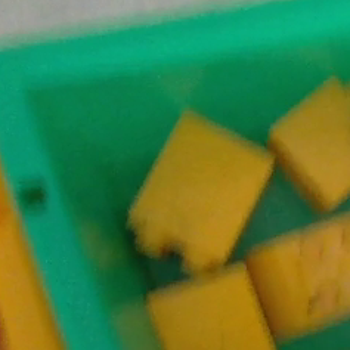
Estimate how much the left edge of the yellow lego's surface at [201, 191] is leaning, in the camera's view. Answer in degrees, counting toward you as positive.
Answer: -5
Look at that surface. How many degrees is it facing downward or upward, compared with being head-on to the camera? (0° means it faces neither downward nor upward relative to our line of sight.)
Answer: 9° up
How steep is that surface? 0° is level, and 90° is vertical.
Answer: 1°
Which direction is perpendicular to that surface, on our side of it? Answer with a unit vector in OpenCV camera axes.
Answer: (-0.13, -0.18, -0.97)
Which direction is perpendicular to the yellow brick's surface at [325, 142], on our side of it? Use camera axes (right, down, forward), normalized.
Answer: (-0.20, -0.18, -0.96)
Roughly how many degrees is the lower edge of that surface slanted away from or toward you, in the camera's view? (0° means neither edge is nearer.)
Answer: 14° toward
